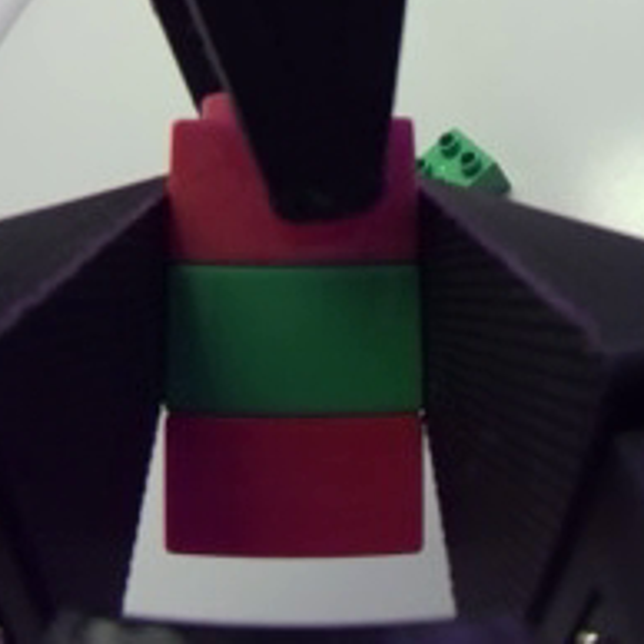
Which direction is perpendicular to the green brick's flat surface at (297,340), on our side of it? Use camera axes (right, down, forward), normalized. (0.06, 0.12, -0.99)
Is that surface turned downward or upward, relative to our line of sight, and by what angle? 8° down
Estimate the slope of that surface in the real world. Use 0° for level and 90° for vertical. 48°
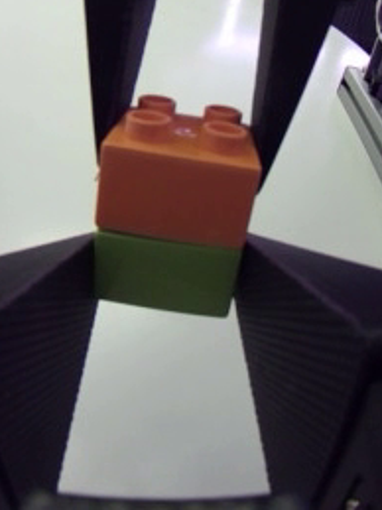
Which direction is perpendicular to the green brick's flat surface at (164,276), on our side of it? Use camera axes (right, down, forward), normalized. (-0.04, 0.54, -0.84)
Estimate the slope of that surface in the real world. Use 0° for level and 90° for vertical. 71°
